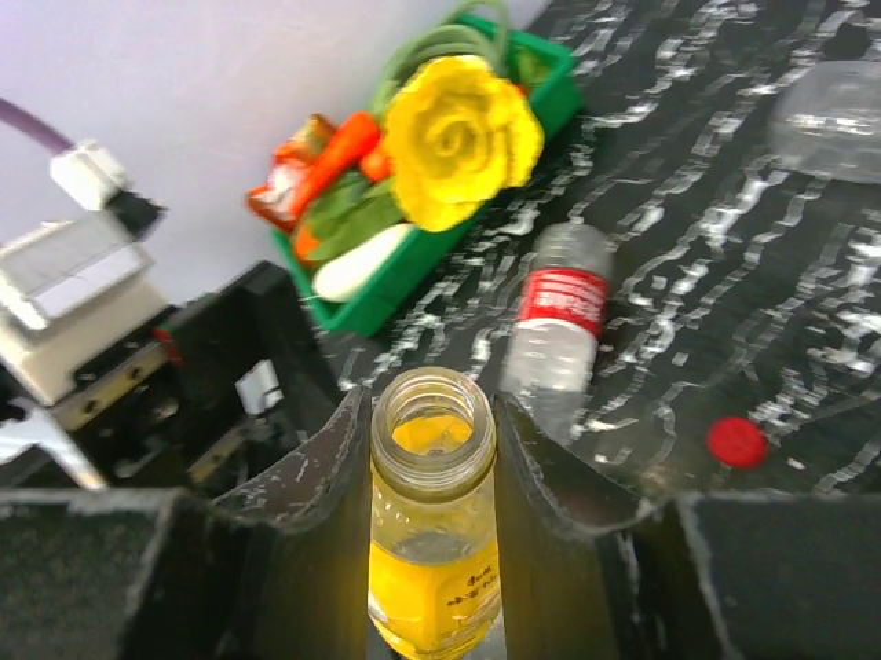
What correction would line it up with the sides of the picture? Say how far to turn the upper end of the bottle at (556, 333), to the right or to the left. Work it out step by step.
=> Ends: upper (572, 224); lower (539, 440)
Result: Turn it to the left by 9 degrees.
